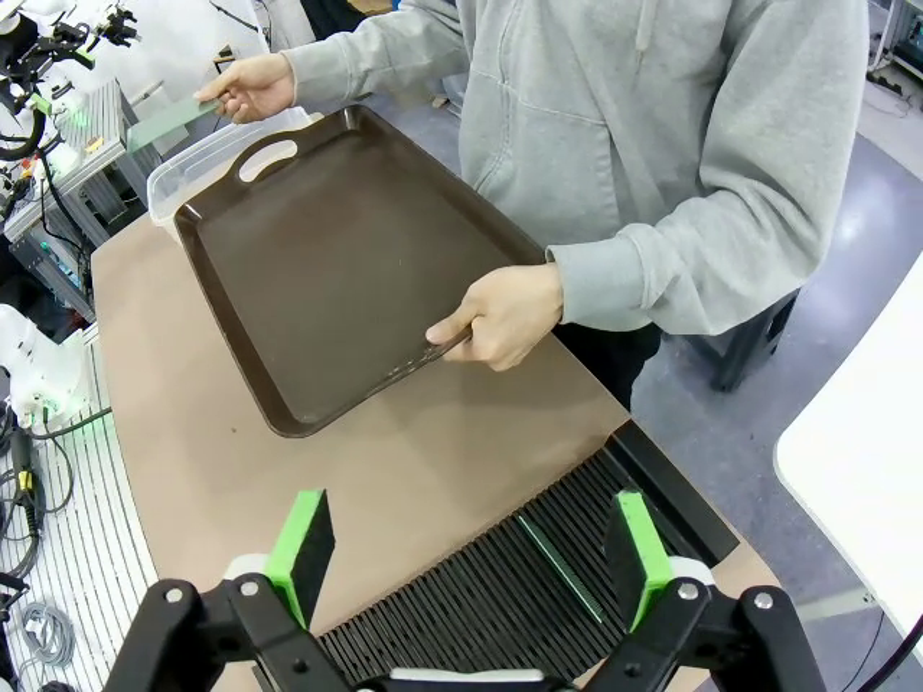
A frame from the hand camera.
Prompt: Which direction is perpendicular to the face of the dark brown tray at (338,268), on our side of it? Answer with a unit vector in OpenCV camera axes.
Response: (-0.08, -0.52, -0.85)

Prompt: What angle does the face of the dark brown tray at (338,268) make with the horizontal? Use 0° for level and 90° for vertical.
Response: 3 degrees.

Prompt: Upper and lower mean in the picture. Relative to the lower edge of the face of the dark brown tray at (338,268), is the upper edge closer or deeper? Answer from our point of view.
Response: Deeper.

